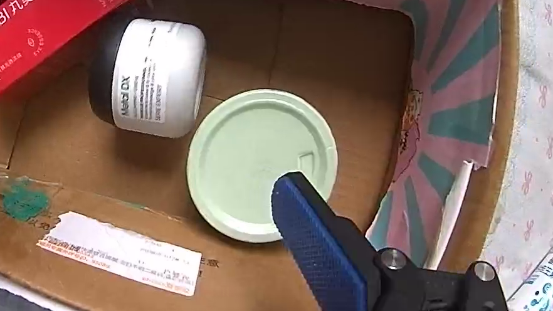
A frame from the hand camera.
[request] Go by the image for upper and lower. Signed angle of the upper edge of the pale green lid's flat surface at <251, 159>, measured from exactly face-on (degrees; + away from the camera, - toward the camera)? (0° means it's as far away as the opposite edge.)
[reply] -8
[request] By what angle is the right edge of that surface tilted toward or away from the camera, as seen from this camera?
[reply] 1 degree away from the camera
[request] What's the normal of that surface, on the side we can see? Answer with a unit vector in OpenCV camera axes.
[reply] [0.09, 0.12, -0.99]
